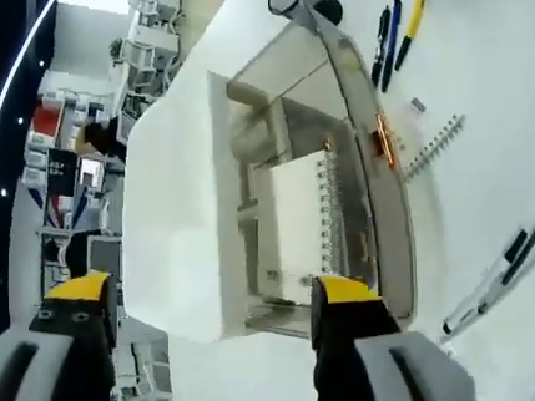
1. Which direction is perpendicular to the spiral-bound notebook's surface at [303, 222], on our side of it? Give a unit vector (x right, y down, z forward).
[-0.70, -0.07, -0.71]
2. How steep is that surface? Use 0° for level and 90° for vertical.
4 degrees
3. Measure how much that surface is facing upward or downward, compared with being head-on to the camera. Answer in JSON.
{"direction": "none", "degrees": 0}
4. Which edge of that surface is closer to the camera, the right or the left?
the right edge
